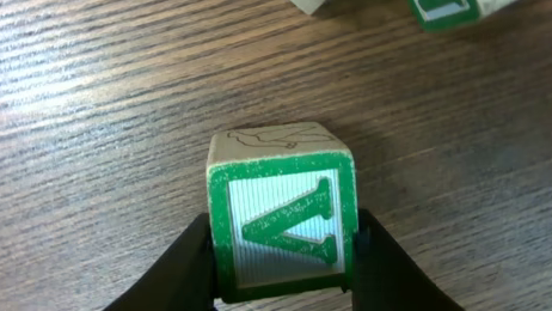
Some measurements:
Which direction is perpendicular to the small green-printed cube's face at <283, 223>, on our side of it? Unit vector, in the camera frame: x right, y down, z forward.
[0.05, 0.16, -0.99]
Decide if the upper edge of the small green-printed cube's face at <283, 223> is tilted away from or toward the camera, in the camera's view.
toward
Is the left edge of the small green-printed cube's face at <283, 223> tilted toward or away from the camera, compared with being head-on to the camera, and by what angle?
toward by 4 deg
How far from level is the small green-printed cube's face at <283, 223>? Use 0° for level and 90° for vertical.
2 deg
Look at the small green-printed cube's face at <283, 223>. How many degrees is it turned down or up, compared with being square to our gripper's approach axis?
up by 26 deg
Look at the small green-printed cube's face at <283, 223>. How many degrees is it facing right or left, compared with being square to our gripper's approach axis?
right by 4 deg
